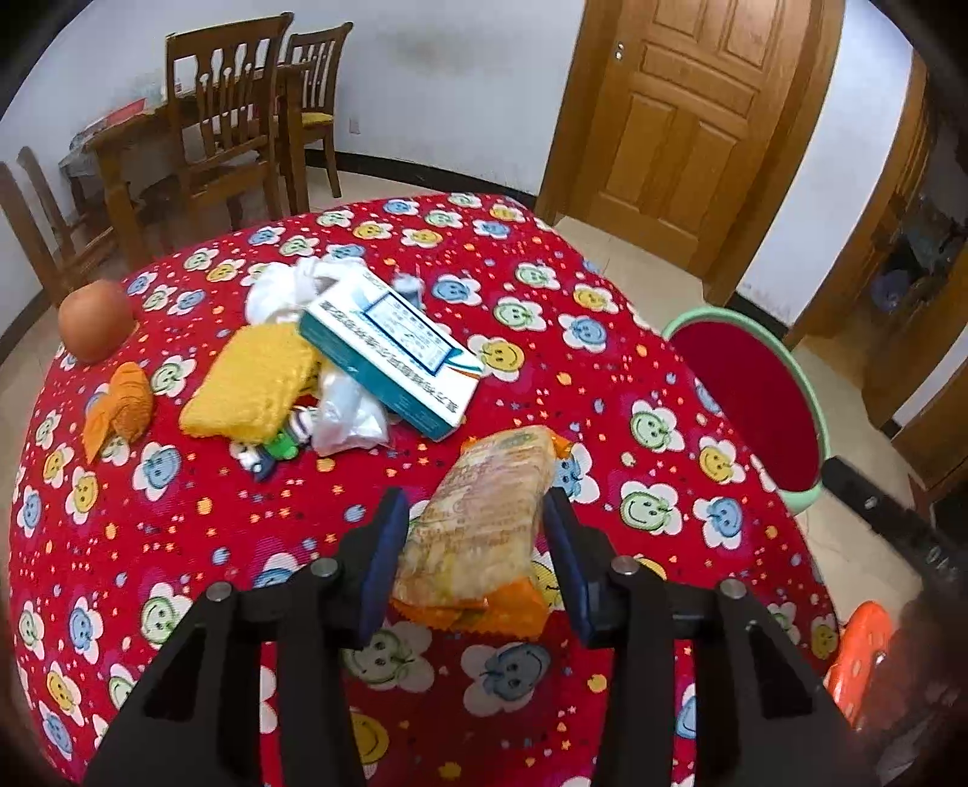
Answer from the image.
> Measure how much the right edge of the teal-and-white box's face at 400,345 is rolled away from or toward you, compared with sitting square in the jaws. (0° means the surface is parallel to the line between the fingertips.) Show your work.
Normal (right, down, forward): [0.60, -0.47, -0.64]
Line between the fingertips: [1.00, 0.01, 0.02]
Result: away by 36 degrees
